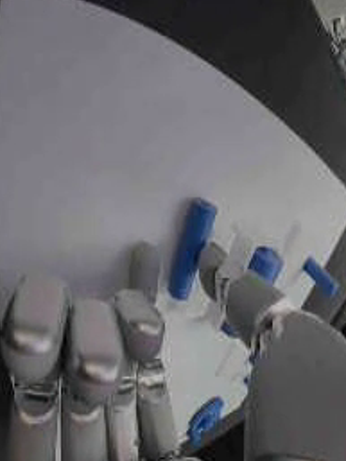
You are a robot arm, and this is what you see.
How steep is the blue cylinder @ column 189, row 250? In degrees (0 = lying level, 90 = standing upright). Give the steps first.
Ends: upper column 205, row 200; lower column 175, row 298
Axis, lower to upper (right, down, forward): (0.30, -0.89, -0.35)
Up: (0.51, 0.46, -0.73)
Result: 0 degrees.
